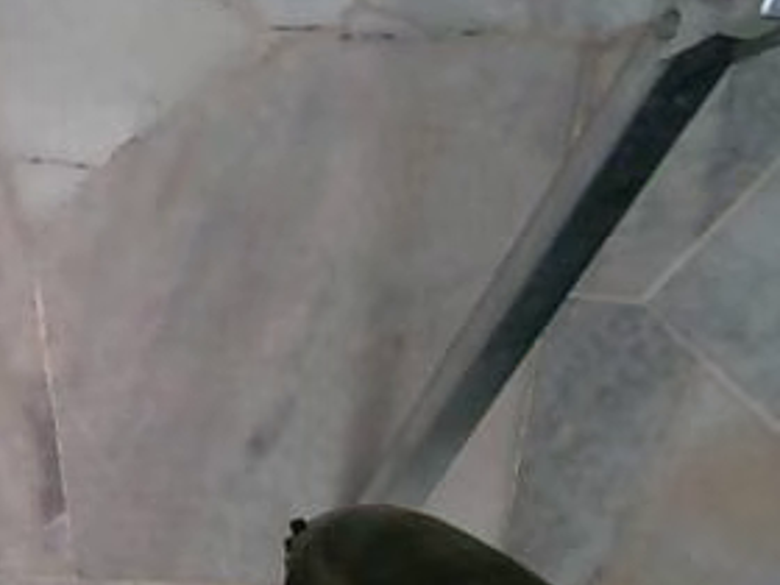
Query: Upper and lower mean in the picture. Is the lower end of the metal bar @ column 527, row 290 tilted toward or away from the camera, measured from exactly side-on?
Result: away
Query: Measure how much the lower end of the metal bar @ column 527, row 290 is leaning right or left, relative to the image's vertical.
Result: 33 degrees left
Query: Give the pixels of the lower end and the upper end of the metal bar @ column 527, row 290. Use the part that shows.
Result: column 383, row 511 and column 699, row 30
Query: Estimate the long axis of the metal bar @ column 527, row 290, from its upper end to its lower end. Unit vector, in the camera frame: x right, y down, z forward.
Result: (-0.32, 0.70, 0.64)
